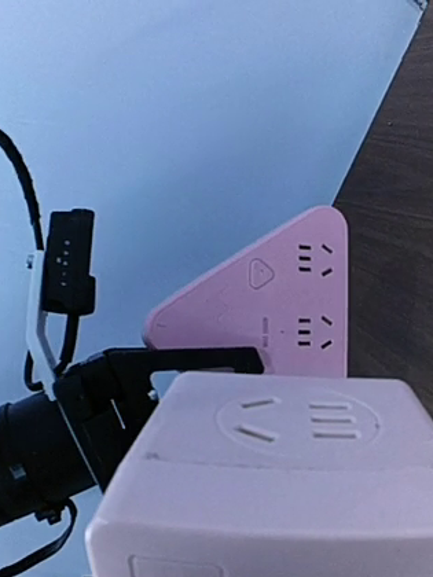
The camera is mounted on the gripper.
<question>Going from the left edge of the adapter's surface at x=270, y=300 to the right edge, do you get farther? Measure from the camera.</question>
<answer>Yes.</answer>
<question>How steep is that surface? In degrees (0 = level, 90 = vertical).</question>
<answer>81 deg.</answer>
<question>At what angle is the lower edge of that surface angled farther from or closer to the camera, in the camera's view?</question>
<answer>3 deg closer to the camera.</answer>
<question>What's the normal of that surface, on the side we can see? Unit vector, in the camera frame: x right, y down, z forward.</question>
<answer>(0.28, -0.08, -0.96)</answer>
